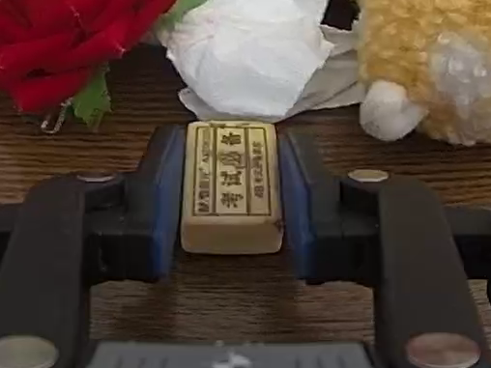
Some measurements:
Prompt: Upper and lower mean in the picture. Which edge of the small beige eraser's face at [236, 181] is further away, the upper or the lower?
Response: The upper edge.

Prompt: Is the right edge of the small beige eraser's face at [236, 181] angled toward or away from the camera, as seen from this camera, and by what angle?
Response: Toward the camera by 3°.

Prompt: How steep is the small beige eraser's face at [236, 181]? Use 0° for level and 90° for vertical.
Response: 13°.

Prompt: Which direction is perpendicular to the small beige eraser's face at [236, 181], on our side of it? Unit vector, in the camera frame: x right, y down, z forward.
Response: (-0.03, -0.49, -0.87)

